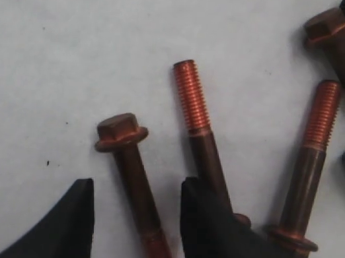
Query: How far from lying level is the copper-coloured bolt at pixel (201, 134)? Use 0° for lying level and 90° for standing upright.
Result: 6 degrees
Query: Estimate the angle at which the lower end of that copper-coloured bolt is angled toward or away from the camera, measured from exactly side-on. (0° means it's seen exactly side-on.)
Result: Away from the camera by 7 degrees
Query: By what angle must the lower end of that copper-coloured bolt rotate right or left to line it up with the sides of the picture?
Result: Turn it left by 15 degrees
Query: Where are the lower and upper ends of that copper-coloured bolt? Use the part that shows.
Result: (222, 212) and (181, 61)
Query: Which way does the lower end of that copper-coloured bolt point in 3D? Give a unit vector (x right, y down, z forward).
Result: x=0.25, y=0.96, z=0.07
